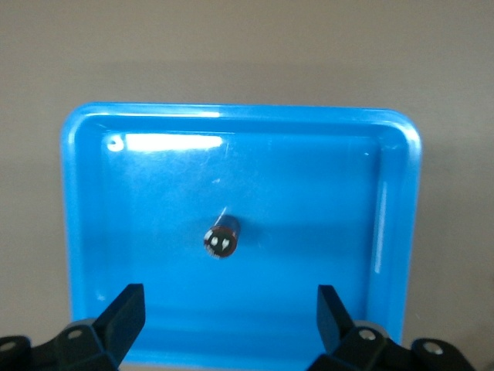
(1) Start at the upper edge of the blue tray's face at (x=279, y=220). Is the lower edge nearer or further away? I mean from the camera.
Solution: Further away
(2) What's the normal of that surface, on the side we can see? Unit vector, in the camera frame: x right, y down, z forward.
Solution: x=-0.05, y=0.13, z=-0.99
